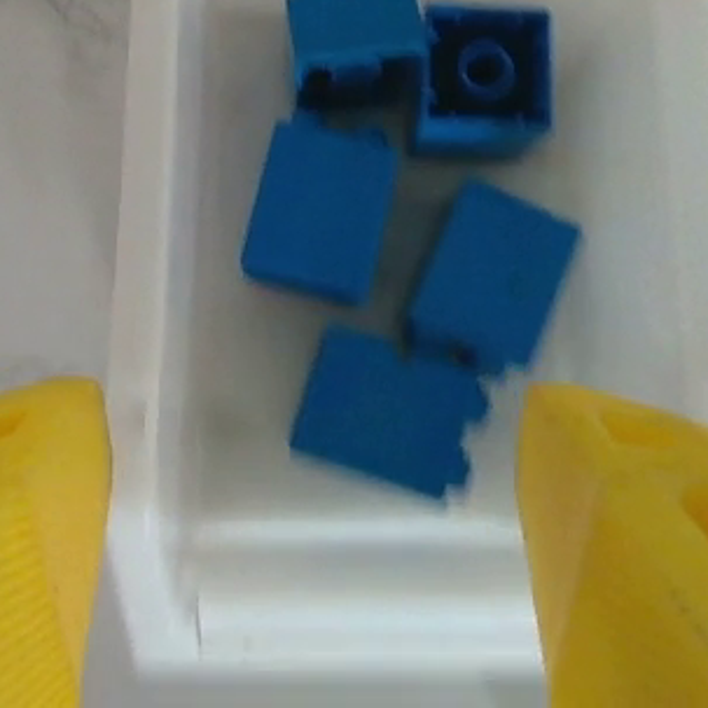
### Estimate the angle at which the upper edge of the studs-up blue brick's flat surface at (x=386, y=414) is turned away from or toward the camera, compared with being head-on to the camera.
toward the camera by 6 degrees

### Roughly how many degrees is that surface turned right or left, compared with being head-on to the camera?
right by 6 degrees

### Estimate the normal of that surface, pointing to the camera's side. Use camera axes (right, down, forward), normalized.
(0.07, 0.05, -1.00)

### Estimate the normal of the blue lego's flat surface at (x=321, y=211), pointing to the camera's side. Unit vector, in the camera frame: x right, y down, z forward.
(0.09, -0.03, -1.00)

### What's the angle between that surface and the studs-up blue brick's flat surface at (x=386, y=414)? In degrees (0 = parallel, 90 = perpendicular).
5 degrees

